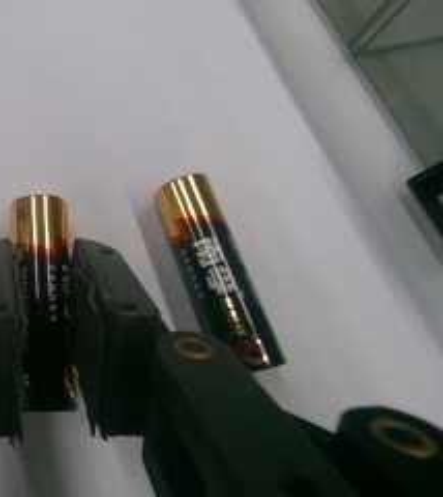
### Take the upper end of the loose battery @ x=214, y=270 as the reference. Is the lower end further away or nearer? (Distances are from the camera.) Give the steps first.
Ends: lower x=258, y=370; upper x=173, y=179
Axis, upper to lower (right, down, forward): x=0.37, y=0.90, z=-0.24
Result: nearer

